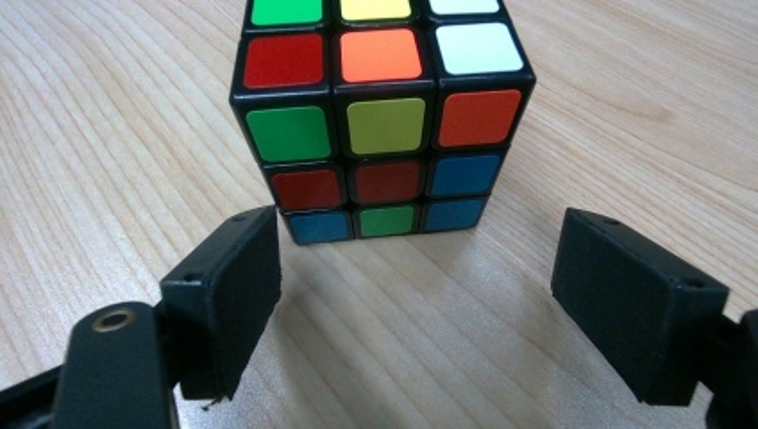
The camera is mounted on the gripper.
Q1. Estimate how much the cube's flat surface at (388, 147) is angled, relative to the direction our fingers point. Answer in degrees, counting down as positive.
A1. 39

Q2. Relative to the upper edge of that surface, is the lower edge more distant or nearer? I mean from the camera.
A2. more distant

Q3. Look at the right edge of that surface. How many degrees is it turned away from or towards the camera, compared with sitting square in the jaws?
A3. away by 5°

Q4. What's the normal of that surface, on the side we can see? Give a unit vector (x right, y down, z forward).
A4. (0.09, 0.83, -0.54)

